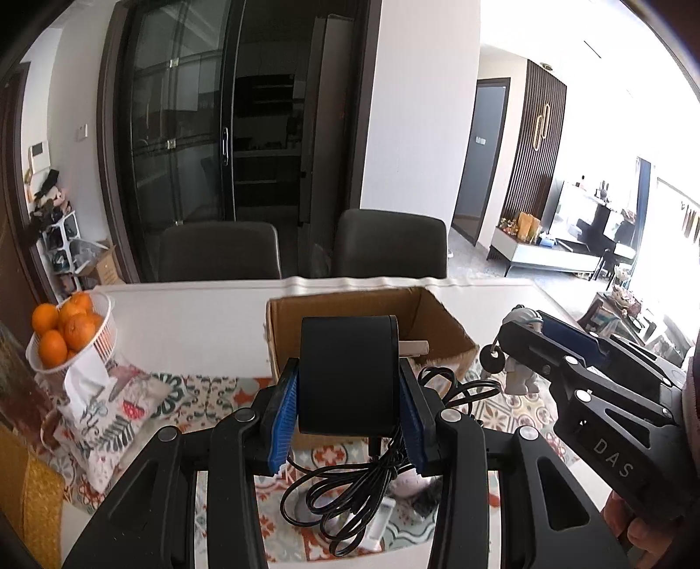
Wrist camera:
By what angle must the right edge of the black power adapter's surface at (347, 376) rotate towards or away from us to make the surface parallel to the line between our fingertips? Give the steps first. Normal (right, down, forward): x=-0.02, y=-0.35, z=-0.94
Line between the fingertips: x=1.00, y=0.01, z=0.02
Result: Turn it 3 degrees away from us.
